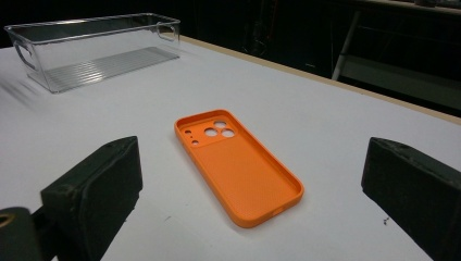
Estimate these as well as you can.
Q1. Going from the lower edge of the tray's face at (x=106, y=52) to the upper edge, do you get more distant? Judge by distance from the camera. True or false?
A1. False

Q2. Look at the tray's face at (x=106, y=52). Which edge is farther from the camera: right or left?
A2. The right edge

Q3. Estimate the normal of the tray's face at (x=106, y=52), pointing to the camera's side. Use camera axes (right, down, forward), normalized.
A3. (0.81, 0.45, -0.38)

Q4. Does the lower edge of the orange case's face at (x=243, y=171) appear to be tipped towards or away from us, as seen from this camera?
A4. Towards

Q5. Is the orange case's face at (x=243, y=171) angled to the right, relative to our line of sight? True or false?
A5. True

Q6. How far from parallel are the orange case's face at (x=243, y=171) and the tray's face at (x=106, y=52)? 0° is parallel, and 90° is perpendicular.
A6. 86 degrees

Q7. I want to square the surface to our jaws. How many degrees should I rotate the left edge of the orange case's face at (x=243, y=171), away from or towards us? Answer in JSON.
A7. {"turn": "away", "degrees": 4}

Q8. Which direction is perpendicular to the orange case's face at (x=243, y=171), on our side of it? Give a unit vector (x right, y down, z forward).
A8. (0.08, -0.80, -0.60)

